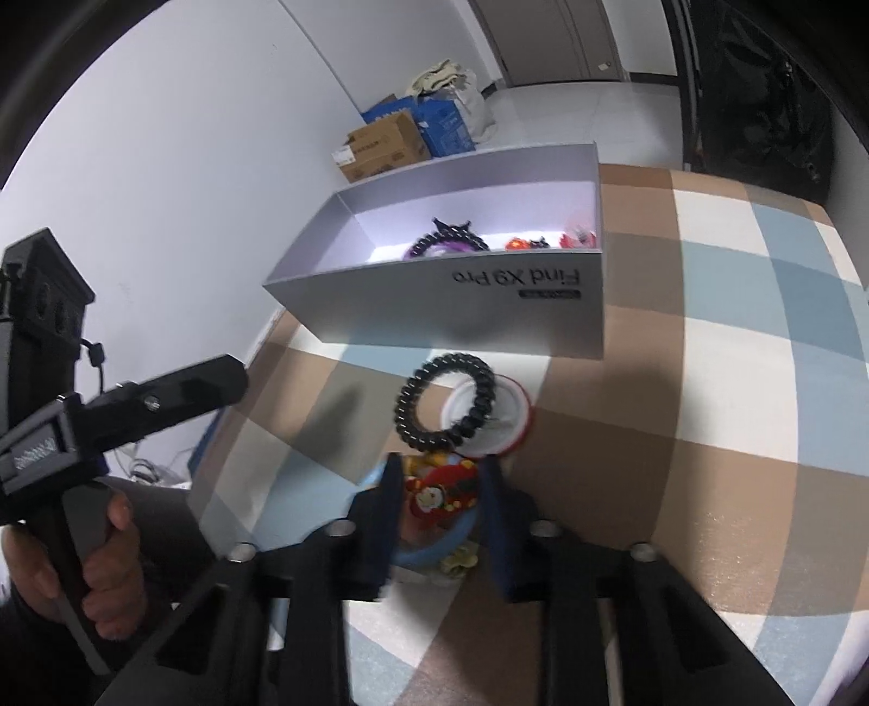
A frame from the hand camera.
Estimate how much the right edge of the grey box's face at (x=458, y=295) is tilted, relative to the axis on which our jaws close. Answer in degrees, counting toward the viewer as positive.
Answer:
18
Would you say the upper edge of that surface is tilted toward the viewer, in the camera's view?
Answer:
yes
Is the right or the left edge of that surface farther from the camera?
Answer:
the left edge
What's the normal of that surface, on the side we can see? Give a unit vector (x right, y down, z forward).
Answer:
(-0.32, 0.83, -0.46)
